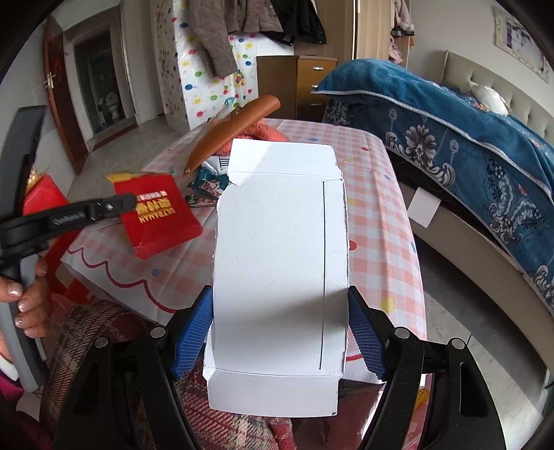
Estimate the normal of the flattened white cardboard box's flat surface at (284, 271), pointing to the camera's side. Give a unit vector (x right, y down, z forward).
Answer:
x=-0.02, y=-0.34, z=-0.94
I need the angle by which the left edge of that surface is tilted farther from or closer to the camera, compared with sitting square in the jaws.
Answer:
farther by 1 deg
